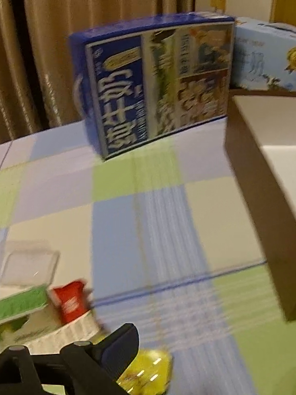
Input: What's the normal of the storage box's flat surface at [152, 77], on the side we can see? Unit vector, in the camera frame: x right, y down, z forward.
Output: x=0.48, y=0.56, z=-0.67
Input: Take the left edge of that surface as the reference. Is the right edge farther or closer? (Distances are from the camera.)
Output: farther
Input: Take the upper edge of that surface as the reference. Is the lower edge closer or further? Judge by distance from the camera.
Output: further
